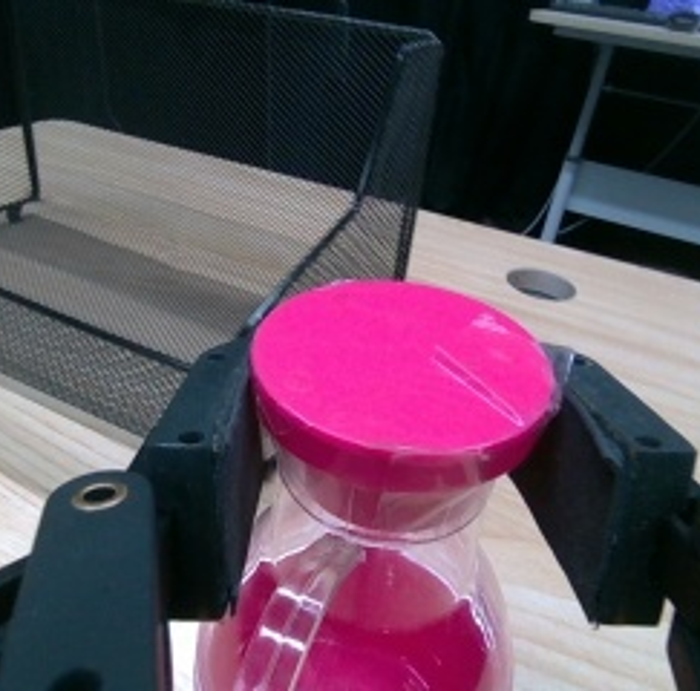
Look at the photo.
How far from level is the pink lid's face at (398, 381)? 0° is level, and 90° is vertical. 4 degrees
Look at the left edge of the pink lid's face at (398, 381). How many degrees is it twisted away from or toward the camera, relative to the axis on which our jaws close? toward the camera by 2 degrees
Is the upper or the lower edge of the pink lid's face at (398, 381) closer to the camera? the lower edge
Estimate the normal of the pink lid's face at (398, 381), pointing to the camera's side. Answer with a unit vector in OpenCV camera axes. [0.06, -0.81, -0.59]
